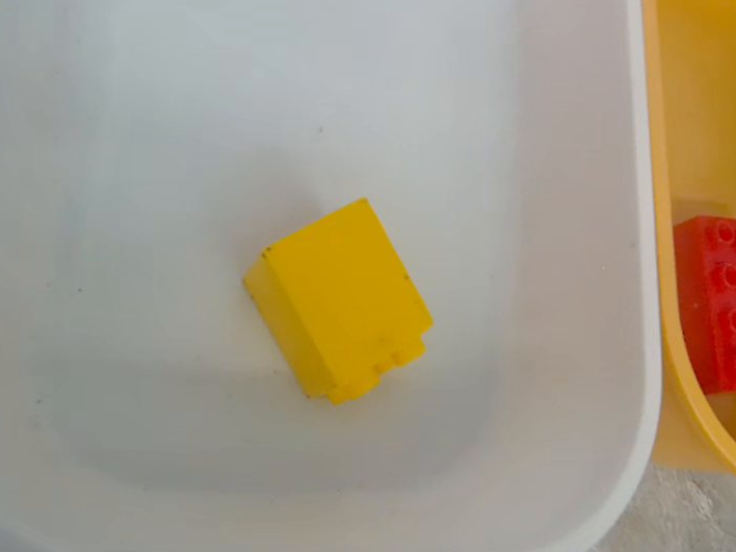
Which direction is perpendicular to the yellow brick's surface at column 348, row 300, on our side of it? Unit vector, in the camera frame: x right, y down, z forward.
[0.30, -0.22, -0.93]

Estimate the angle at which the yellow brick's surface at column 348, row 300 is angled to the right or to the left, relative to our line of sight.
Right by 16 degrees.

